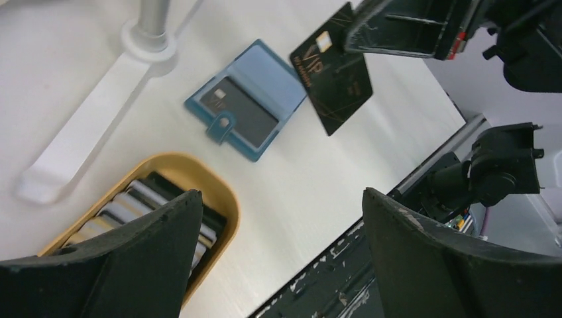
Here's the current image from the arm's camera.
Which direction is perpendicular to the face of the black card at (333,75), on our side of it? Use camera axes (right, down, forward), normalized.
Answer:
[0.51, 0.48, -0.72]
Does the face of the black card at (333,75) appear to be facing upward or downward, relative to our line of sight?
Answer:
Down.
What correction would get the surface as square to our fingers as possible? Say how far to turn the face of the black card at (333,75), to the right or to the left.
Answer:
Turn it 32 degrees left.
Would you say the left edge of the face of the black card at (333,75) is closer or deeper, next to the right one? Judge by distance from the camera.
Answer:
Closer.
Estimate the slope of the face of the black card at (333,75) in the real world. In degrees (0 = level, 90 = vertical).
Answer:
50 degrees.
